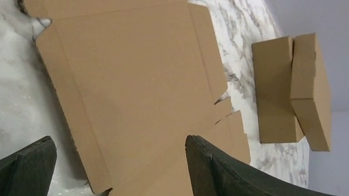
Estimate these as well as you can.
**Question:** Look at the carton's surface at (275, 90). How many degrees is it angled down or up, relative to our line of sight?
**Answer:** down by 3°

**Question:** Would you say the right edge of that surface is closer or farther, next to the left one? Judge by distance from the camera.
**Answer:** closer

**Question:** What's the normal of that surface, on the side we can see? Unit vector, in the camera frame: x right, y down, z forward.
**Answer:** [-0.57, 0.08, -0.82]

